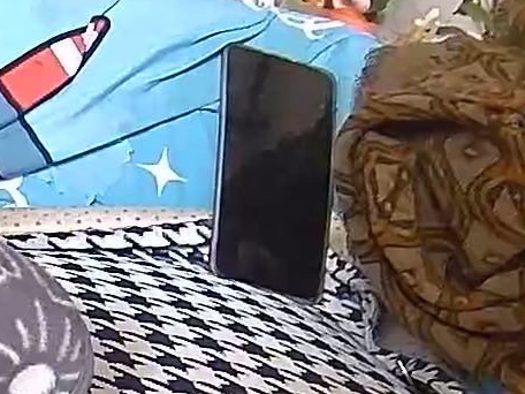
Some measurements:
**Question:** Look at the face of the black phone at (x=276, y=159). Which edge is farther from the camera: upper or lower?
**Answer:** The upper edge.

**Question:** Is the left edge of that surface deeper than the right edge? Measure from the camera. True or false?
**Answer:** False.

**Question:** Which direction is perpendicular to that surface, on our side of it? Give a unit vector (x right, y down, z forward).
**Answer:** [0.27, -0.12, -0.96]

